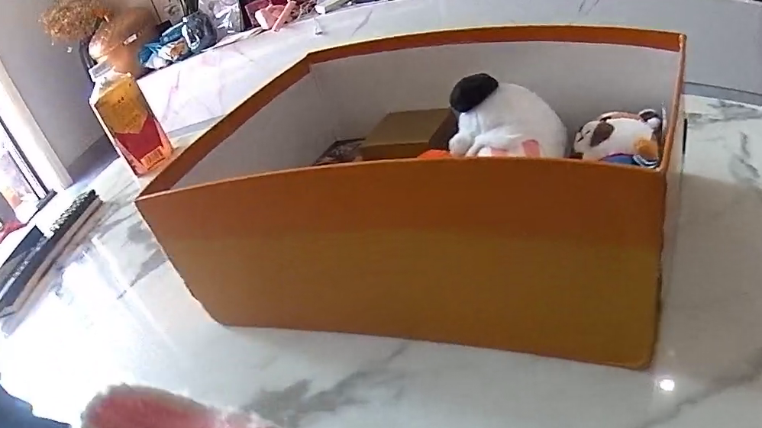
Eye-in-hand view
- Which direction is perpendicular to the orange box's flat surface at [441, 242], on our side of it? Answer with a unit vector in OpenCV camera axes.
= [-0.41, 0.57, -0.71]
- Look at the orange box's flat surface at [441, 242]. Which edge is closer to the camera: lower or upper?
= Upper
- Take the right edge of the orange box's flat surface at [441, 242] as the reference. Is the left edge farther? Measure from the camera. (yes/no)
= Yes
